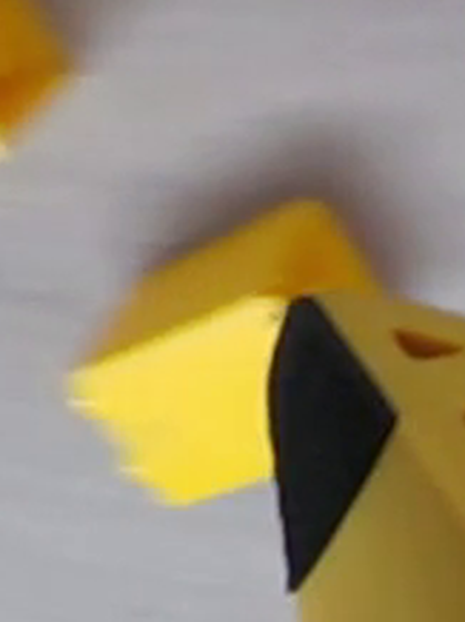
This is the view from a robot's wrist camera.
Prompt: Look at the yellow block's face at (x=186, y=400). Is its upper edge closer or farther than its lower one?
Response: closer

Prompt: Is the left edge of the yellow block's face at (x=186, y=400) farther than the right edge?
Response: yes

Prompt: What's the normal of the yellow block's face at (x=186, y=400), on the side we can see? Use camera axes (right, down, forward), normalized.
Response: (-0.24, 0.53, -0.81)

